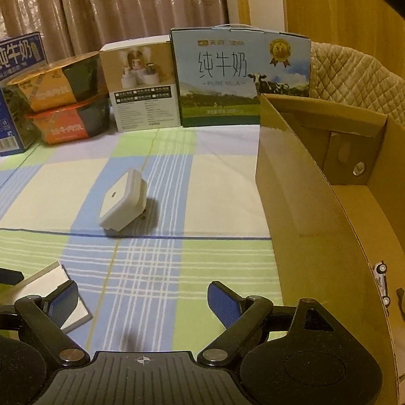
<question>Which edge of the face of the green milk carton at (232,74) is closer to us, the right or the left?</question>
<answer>Left</answer>
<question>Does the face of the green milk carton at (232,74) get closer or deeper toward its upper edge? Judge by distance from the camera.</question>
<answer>Closer</answer>
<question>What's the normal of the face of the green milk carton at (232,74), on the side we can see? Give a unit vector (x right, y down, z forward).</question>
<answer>x=0.10, y=0.66, z=-0.74</answer>
